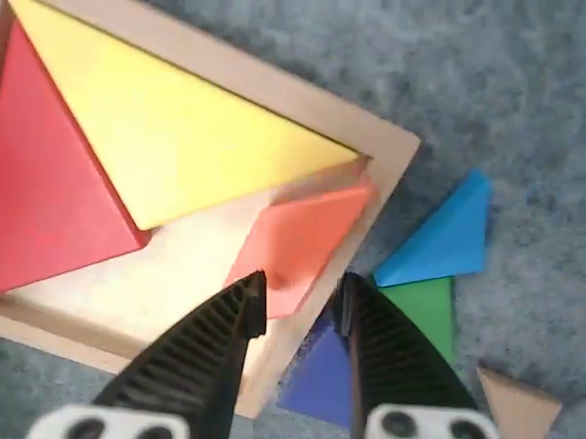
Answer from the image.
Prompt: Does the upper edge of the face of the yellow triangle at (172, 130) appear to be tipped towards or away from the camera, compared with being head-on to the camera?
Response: Towards

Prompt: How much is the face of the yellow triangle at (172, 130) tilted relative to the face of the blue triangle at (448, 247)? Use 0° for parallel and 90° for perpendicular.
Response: 4°

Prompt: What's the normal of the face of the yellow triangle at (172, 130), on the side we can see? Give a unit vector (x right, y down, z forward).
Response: [-0.03, 0.39, -0.92]

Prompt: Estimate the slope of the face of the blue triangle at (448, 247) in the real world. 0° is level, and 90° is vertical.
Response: 3°

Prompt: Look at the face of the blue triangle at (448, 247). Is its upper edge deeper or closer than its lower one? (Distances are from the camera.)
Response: Closer

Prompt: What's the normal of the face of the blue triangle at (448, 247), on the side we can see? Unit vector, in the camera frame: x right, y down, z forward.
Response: [-0.04, 0.45, -0.89]

